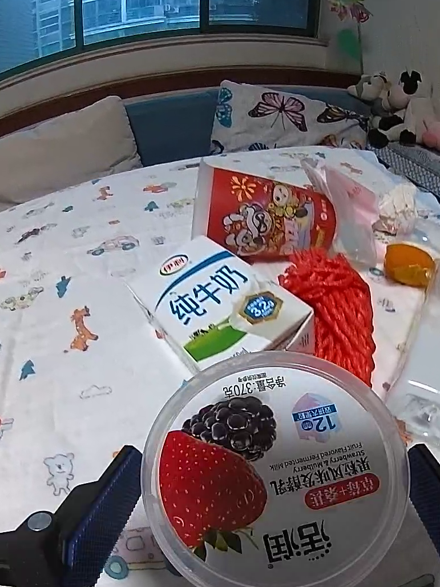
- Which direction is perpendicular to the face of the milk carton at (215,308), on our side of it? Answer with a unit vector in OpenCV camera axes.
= [-0.24, -0.69, -0.68]
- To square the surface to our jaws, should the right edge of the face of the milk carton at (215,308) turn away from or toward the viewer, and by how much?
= turn it 8° away from the viewer
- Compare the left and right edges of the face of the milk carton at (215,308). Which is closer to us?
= right
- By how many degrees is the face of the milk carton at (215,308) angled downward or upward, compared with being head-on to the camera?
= 43° up
